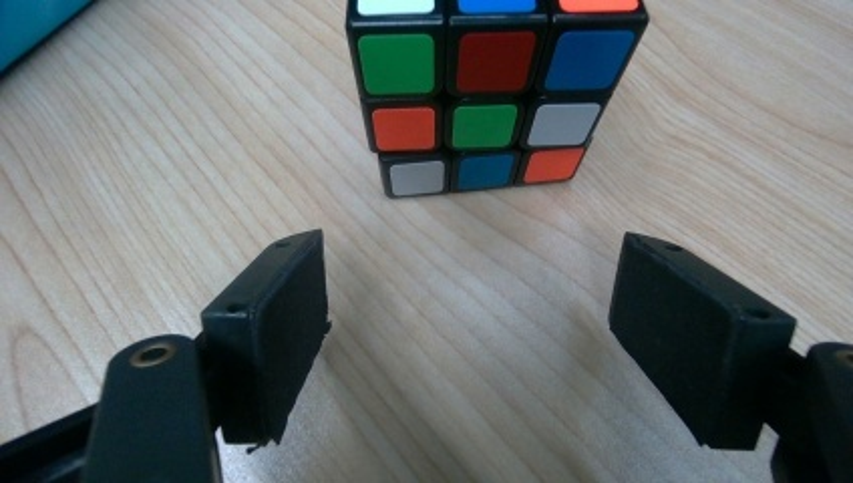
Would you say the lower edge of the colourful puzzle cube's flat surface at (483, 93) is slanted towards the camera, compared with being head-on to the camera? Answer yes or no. No
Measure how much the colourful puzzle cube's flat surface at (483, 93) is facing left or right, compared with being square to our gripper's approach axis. Right by 3°
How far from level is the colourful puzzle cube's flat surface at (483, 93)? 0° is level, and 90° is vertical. 88°
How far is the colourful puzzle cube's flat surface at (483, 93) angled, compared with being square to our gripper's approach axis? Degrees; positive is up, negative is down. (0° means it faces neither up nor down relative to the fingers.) -44
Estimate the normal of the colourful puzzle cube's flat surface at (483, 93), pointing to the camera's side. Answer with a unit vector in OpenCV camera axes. (0.04, 0.88, -0.48)
